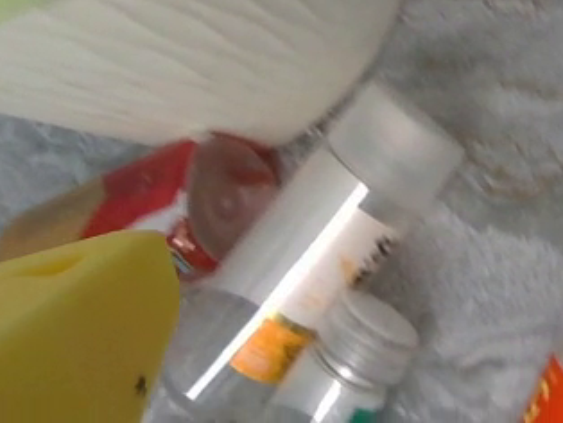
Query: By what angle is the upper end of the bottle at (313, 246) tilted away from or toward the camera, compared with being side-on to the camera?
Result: toward by 19 degrees
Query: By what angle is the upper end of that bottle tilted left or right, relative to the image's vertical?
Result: right by 38 degrees
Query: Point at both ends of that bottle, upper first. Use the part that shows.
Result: (419, 111) and (185, 410)
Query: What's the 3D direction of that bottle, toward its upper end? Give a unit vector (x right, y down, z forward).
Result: [0.58, -0.75, -0.30]
